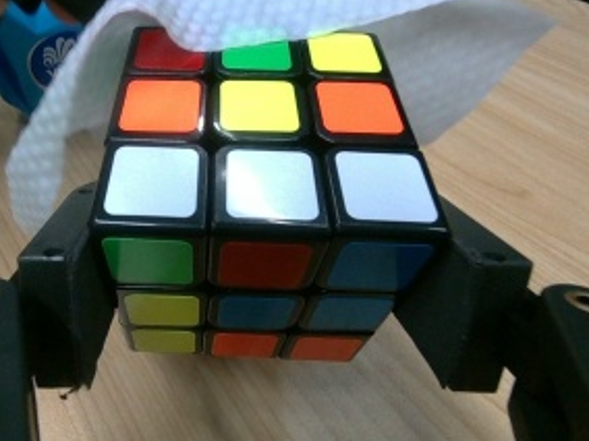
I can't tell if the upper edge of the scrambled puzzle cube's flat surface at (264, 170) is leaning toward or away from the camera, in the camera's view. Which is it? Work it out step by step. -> Normal (right, down, forward): x=0.18, y=-0.47, z=-0.87
Result: Away
